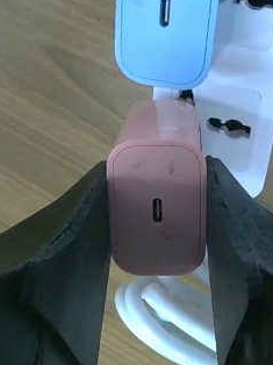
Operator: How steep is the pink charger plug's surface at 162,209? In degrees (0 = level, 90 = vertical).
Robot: 16 degrees
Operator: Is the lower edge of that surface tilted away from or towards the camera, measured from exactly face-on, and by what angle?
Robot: away from the camera by 28 degrees
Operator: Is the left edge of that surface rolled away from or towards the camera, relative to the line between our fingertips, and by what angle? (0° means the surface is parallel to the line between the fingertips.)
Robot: away from the camera by 2 degrees
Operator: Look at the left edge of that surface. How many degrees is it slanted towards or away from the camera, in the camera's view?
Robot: away from the camera by 4 degrees
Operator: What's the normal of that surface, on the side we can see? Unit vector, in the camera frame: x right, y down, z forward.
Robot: (-0.11, 0.42, -0.90)
